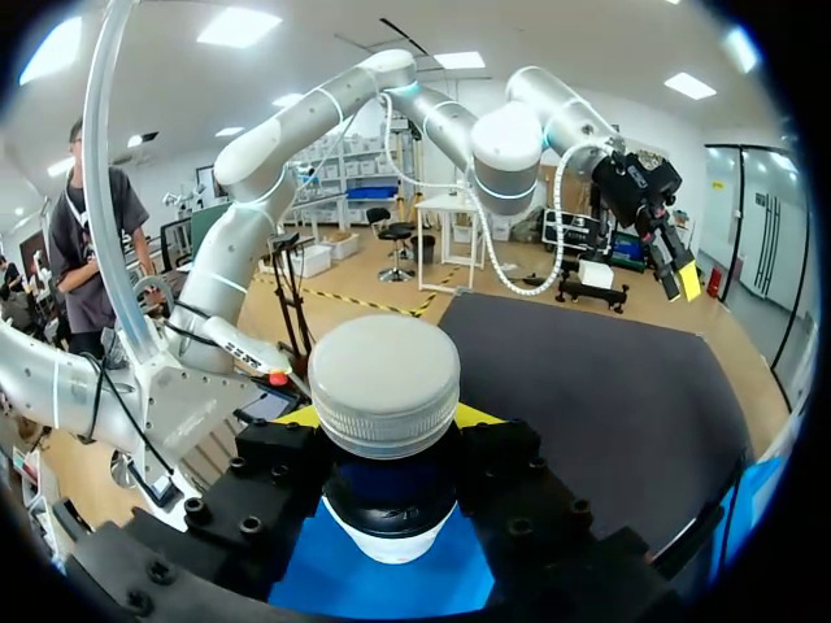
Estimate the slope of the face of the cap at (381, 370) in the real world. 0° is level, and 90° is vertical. 10°
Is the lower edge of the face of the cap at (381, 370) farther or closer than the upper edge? closer
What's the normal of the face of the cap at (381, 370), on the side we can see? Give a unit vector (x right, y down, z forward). [0.02, -0.76, -0.65]
